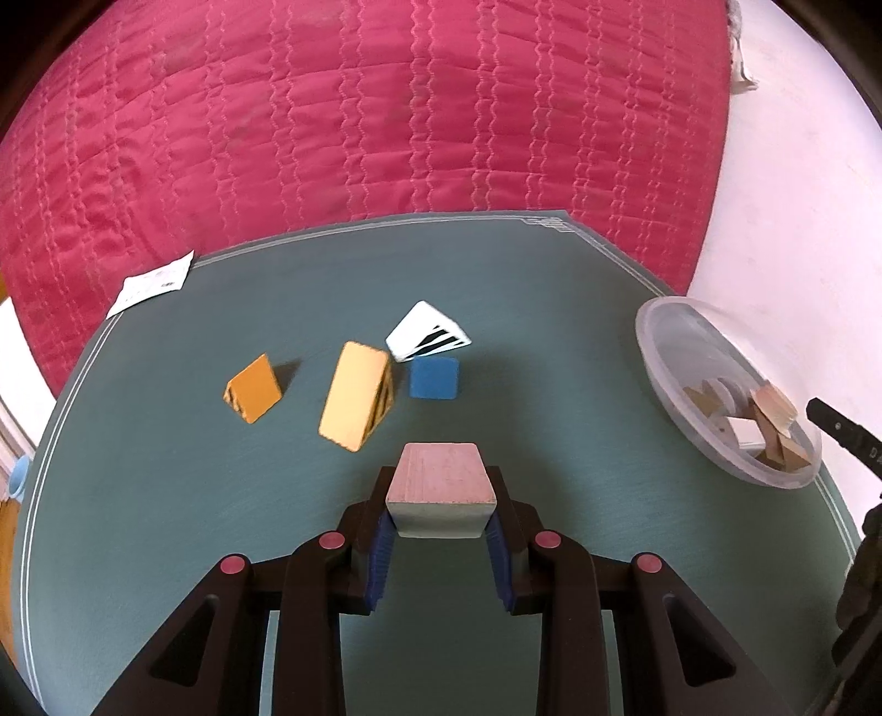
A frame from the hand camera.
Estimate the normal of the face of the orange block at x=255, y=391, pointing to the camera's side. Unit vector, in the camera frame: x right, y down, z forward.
[0.83, 0.42, -0.38]
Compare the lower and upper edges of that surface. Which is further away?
The lower edge.
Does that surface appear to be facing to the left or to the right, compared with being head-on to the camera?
To the right.
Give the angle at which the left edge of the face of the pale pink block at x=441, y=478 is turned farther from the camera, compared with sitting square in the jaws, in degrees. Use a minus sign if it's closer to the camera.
-2
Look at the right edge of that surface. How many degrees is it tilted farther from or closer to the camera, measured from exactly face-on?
Farther from the camera by 4°.
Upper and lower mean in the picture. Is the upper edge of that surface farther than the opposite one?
Yes.
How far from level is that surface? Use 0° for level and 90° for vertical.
30°.
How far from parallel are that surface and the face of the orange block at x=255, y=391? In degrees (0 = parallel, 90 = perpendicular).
72°.
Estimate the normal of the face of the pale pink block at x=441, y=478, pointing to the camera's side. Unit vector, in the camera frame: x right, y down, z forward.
[0.04, -0.98, -0.19]
